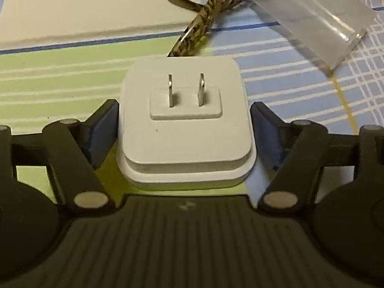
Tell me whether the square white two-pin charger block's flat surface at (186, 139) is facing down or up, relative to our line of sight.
up
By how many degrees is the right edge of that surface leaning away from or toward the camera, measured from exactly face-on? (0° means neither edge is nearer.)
1° away
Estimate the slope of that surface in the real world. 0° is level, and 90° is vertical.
3°
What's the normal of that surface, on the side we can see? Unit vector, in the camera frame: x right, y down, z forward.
x=0.03, y=-0.37, z=-0.93
